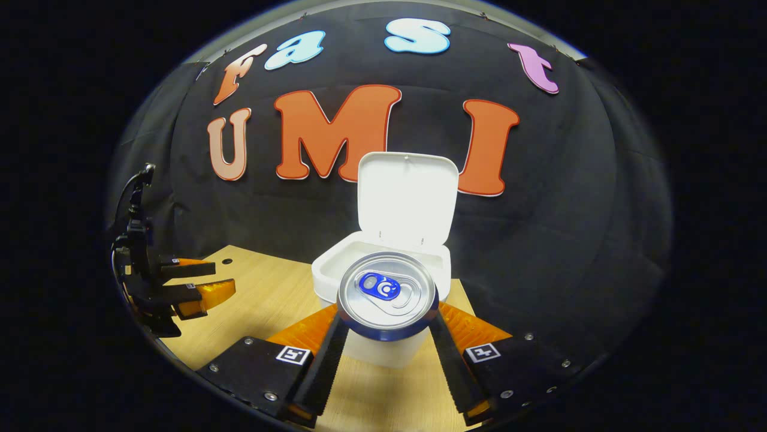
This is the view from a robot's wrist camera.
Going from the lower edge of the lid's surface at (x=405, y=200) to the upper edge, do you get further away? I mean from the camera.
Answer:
no
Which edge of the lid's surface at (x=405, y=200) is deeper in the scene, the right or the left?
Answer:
left
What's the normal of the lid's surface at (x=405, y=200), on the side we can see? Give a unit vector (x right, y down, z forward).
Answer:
[-0.33, 0.31, -0.89]
